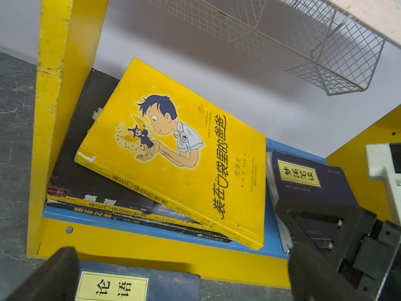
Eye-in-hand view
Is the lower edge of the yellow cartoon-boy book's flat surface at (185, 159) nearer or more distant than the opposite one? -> nearer
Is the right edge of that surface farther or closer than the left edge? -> farther
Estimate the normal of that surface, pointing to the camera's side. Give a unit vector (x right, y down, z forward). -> [0.52, -0.45, -0.73]
